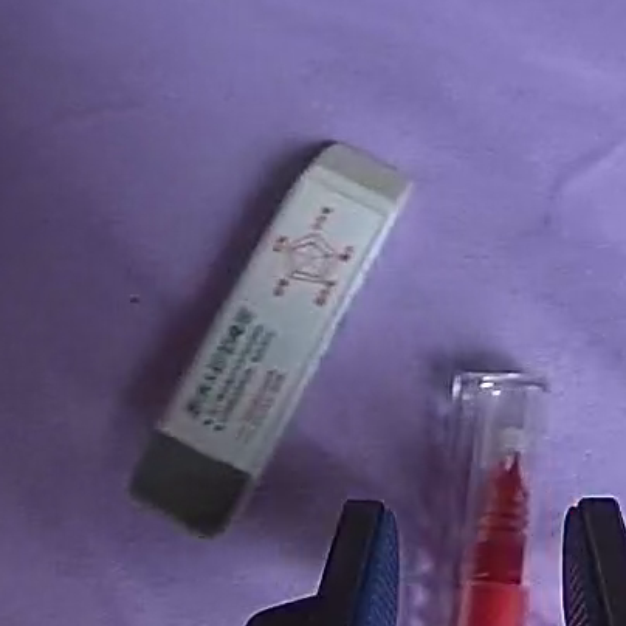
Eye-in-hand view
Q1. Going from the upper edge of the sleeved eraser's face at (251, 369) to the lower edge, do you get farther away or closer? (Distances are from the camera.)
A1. Closer.

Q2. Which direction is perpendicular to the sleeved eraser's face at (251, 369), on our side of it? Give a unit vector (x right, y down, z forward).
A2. (-0.01, -0.28, -0.96)

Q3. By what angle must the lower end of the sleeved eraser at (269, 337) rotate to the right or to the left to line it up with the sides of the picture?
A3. Turn it 29 degrees right.

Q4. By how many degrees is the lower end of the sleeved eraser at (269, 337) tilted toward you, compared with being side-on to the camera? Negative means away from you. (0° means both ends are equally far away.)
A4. 12

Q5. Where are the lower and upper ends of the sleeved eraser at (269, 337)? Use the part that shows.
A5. (171, 521) and (371, 155)

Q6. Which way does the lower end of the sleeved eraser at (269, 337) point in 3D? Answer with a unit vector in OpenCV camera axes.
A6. (-0.46, 0.85, -0.25)

